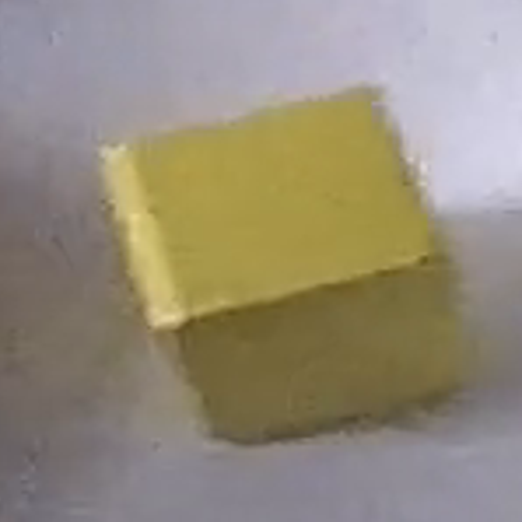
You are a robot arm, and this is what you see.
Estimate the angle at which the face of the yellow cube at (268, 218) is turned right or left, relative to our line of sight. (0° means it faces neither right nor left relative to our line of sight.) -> 8° left
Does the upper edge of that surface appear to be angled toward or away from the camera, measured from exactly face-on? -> Away
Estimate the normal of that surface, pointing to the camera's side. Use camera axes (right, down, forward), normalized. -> x=-0.13, y=-0.49, z=-0.86
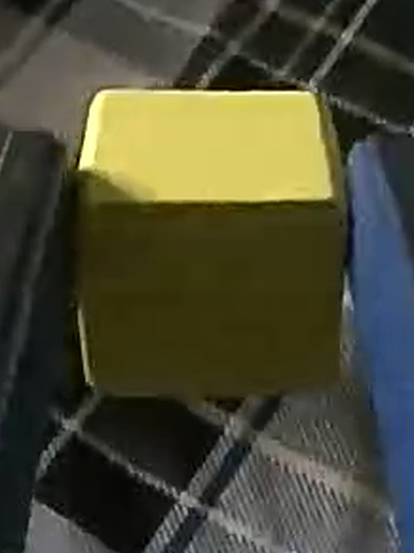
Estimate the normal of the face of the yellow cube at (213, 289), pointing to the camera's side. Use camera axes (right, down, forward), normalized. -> x=0.03, y=0.63, z=-0.78
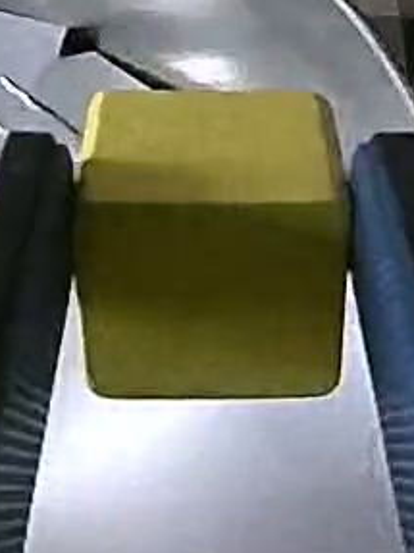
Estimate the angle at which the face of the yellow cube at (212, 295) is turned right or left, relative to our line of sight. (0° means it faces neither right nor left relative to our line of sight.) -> 1° left
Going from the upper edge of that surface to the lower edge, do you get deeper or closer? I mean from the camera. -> Deeper
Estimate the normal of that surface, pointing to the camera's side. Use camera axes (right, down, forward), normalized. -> x=-0.02, y=0.54, z=-0.84
